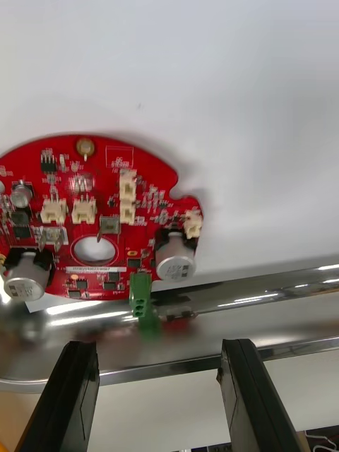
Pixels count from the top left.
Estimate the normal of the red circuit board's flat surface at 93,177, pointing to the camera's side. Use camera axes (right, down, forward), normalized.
x=0.09, y=0.65, z=-0.75
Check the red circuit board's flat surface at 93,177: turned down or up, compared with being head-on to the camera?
down
